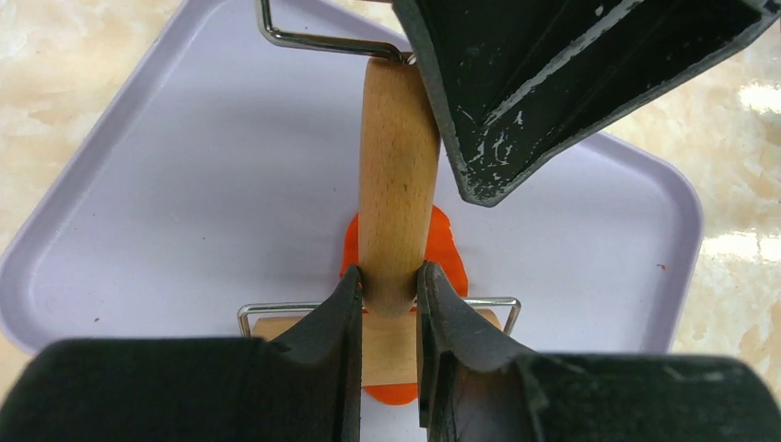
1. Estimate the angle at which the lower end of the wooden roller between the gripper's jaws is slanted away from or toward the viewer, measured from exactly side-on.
28° away from the viewer
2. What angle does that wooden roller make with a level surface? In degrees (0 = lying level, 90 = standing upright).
41°
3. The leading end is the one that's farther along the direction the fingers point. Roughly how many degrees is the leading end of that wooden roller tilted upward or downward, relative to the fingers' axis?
70° upward
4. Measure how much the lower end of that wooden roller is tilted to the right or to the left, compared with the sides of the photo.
2° to the left
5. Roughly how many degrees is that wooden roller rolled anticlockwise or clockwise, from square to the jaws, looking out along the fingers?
2° clockwise
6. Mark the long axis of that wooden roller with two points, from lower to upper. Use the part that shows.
(391,318) and (400,59)
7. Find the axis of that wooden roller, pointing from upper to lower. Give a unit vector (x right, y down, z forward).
[-0.03, 0.87, 0.49]
